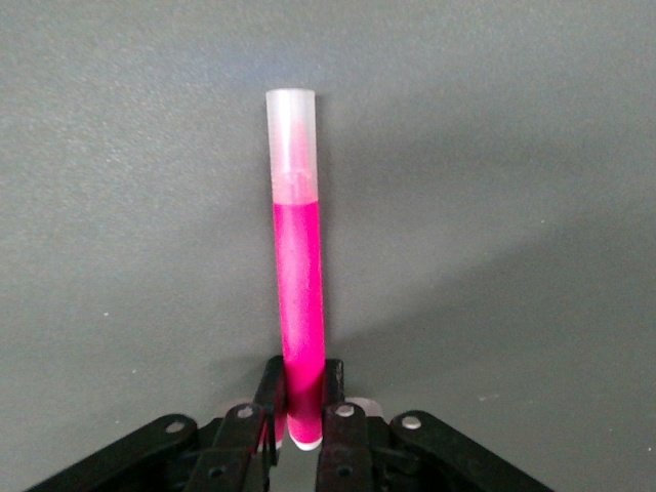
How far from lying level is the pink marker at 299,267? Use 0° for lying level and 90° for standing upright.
5°
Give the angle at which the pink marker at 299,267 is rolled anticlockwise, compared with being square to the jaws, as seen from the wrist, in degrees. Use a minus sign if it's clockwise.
1
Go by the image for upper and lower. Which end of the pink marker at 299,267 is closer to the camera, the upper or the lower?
Upper
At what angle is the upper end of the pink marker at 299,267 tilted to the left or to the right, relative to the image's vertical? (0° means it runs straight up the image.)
Left by 3°
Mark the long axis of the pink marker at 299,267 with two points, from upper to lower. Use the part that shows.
290,89 and 308,450
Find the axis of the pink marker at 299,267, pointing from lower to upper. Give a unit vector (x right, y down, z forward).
[-0.03, -0.99, -0.16]
